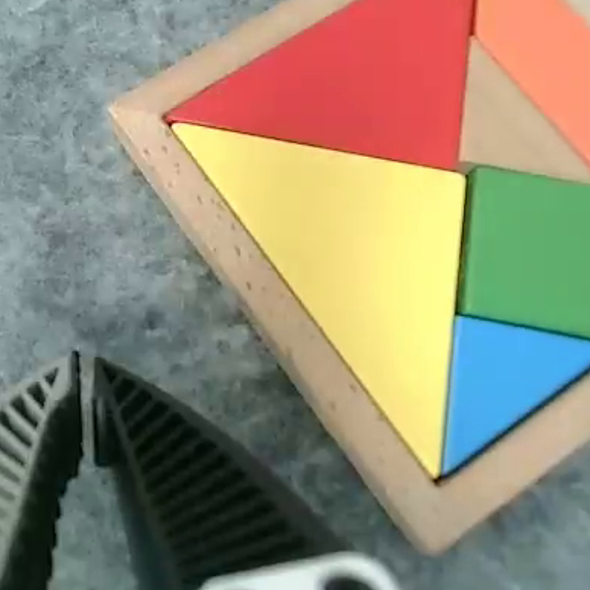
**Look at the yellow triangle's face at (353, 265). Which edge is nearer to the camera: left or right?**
The left edge

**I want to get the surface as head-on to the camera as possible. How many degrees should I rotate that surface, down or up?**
Turn it down by 18°

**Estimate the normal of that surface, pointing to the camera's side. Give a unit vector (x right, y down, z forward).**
x=0.19, y=-0.25, z=-0.95

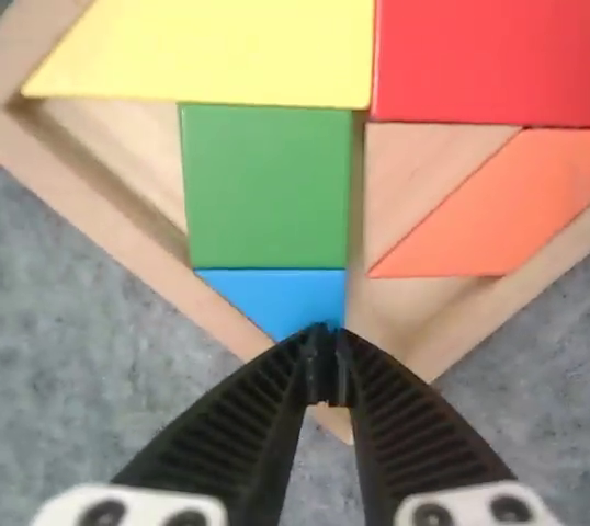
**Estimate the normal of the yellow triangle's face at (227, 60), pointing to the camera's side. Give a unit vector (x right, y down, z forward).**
x=-0.04, y=0.36, z=-0.93

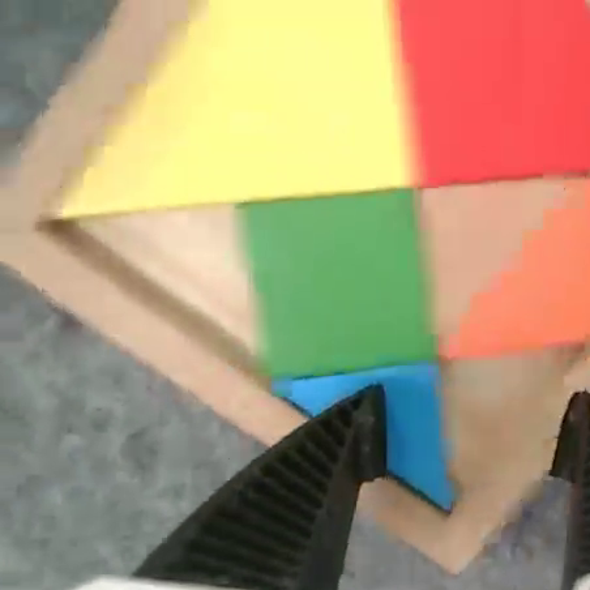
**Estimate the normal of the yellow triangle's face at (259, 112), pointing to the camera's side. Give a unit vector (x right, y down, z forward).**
x=-0.12, y=0.13, z=-0.98

